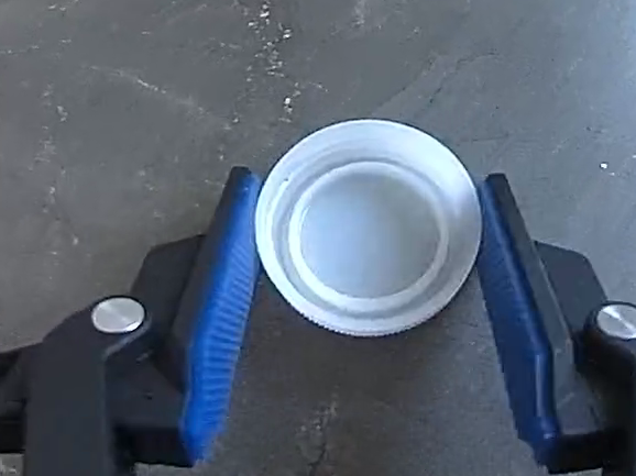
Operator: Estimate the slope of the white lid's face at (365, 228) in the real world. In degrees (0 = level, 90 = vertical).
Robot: 10°
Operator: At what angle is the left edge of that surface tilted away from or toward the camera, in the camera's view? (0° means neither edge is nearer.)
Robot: 4° toward
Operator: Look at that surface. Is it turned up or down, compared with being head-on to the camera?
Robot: up
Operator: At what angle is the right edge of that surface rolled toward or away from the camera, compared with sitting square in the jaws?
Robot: 3° away
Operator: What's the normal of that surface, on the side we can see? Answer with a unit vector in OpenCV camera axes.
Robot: [-0.01, -0.15, -0.99]
